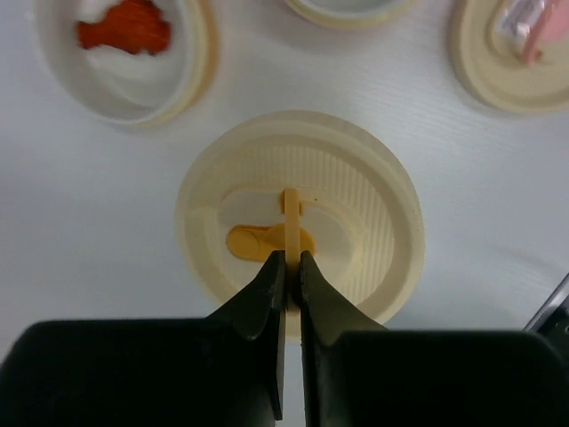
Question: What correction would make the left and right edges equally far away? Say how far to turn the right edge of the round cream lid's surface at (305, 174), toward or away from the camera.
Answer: Turn it away from the camera by 10°

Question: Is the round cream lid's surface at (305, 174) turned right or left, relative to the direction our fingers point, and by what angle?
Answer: Left by 12°

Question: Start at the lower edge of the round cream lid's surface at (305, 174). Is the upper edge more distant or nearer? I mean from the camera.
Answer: Nearer

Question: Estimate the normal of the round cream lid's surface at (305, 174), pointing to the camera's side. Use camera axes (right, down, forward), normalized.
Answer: [-0.22, 0.45, -0.87]

